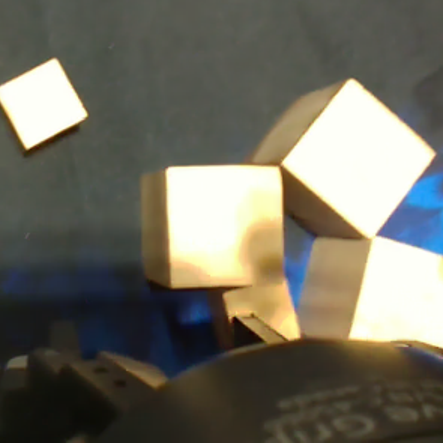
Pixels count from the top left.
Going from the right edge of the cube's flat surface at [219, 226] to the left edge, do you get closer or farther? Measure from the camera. Closer.
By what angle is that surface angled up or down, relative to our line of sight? Down by 3°.
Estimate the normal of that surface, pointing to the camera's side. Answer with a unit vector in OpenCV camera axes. x=0.35, y=0.04, z=-0.94
